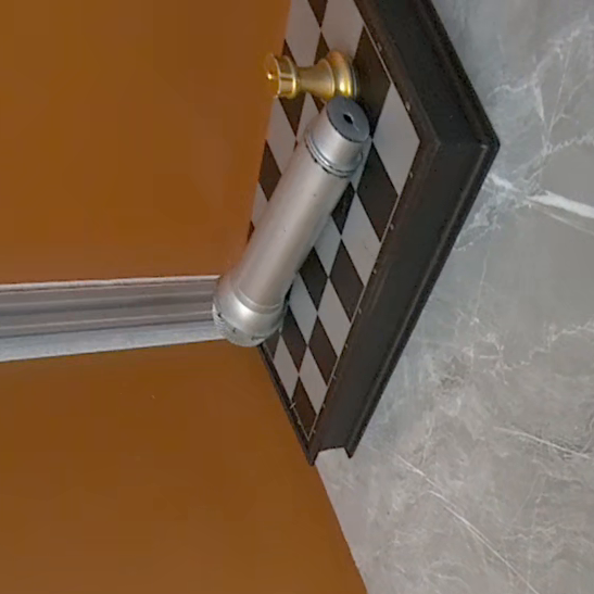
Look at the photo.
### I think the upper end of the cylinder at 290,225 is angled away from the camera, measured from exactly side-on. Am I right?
no

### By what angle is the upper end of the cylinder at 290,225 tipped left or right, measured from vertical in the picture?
right by 27 deg

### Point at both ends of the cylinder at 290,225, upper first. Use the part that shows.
355,102 and 230,341

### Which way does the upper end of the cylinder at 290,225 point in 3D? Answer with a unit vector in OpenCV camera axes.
x=0.33, y=-0.47, z=-0.82

